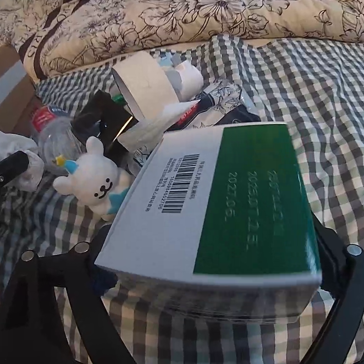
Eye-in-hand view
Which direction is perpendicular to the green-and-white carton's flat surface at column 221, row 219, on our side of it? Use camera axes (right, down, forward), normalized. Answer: [-0.26, -0.69, -0.67]
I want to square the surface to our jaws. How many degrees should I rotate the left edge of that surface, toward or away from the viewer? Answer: turn it 9° toward the viewer
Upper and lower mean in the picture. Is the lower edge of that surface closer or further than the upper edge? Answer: closer
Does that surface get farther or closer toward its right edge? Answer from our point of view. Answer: closer
